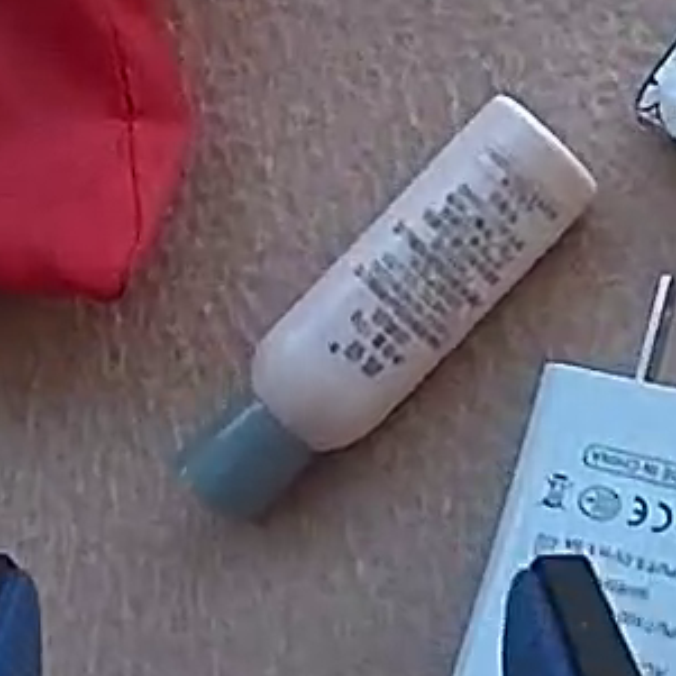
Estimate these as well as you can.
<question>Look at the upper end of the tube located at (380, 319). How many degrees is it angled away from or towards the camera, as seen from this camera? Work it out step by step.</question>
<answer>Ends: upper (551, 133); lower (207, 503)
Axis, lower to upper (right, down, forward): (0.68, -0.72, -0.14)
Result: towards the camera by 7 deg</answer>
